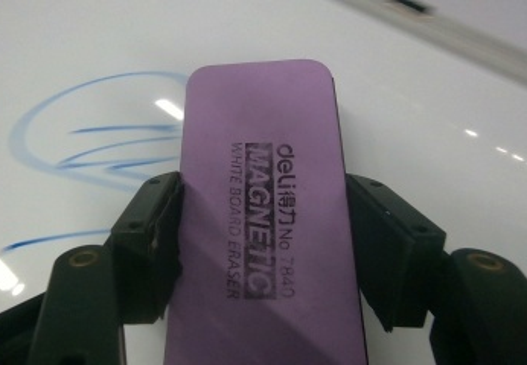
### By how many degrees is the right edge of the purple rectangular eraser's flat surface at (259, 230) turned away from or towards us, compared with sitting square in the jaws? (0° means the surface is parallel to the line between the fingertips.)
towards us by 7°

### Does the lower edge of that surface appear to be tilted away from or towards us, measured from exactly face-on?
towards us

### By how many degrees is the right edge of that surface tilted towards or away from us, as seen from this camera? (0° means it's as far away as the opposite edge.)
towards us by 1°

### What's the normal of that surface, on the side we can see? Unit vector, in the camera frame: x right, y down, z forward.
(-0.01, -0.32, -0.95)

